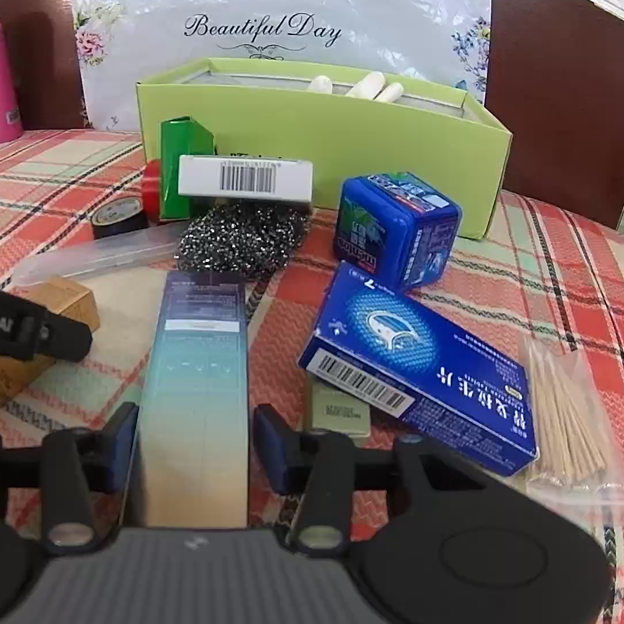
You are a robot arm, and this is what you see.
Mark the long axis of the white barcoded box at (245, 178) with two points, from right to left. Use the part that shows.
(312, 182) and (178, 176)

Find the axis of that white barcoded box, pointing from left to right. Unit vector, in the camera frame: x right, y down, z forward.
[0.99, 0.11, 0.00]

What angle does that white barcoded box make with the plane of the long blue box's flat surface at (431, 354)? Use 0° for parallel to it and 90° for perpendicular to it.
18 degrees

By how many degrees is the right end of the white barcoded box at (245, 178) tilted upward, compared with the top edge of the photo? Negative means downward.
-3

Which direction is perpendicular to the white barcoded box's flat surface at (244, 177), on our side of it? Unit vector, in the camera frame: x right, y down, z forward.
[-0.02, 0.17, -0.98]

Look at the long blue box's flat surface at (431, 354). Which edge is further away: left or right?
the right edge

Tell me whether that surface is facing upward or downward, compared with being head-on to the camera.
upward

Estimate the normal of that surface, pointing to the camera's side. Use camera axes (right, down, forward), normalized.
[0.39, -0.70, -0.60]

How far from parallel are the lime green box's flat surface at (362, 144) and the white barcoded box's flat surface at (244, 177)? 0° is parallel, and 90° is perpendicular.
32 degrees

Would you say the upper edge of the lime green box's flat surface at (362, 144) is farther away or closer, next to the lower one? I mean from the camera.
closer

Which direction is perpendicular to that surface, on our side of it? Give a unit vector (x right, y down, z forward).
[-0.17, 0.65, -0.74]

